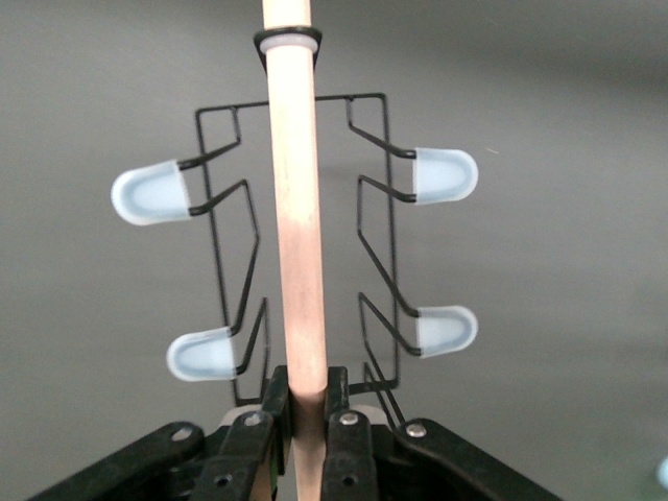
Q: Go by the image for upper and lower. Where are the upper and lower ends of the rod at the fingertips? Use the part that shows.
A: 289,45 and 313,500
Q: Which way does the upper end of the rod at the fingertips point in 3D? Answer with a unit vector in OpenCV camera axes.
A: [-0.03, -0.98, -0.21]
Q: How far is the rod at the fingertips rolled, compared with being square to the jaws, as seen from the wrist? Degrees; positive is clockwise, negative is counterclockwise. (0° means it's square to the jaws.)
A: -1
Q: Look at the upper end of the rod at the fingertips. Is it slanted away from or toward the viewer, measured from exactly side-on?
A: Toward the viewer.
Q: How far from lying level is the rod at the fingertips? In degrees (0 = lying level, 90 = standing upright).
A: 0 degrees.
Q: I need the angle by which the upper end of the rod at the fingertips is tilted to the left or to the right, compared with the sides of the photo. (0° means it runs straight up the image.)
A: 3 degrees to the left.
